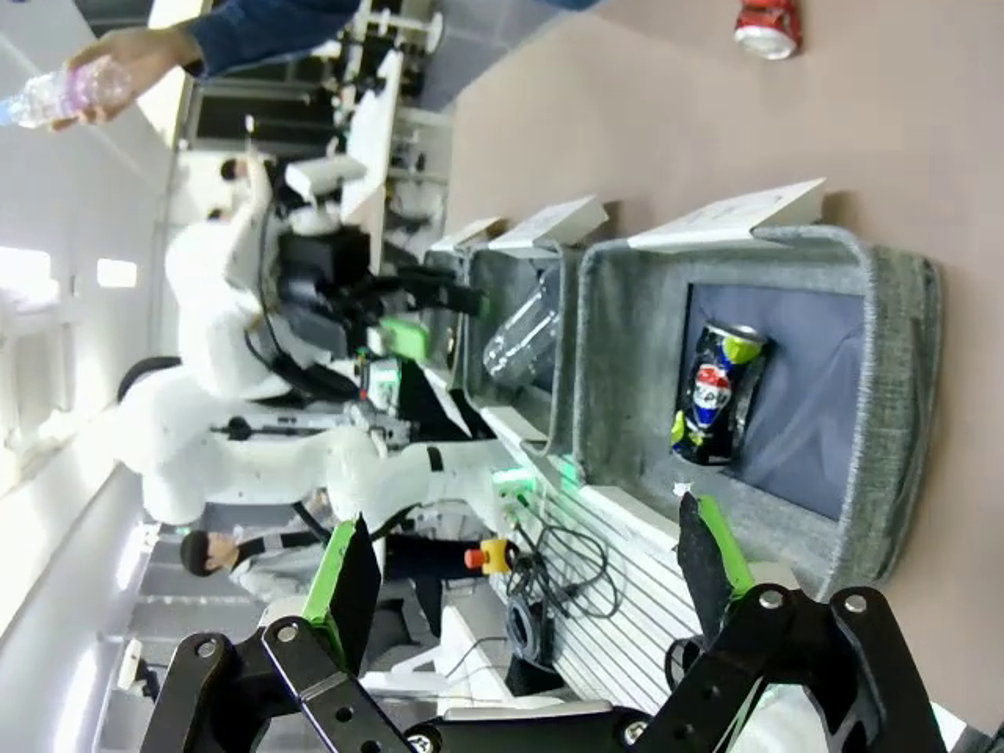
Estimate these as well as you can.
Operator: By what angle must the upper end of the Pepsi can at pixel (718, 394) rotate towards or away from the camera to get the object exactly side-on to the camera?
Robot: turn it 15° away from the camera
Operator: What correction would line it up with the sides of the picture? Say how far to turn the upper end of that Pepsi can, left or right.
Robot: turn it 15° left
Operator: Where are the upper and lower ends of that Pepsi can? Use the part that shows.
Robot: (735, 323) and (698, 464)
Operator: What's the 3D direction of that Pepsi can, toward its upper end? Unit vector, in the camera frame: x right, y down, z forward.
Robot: (0.14, -0.94, -0.31)
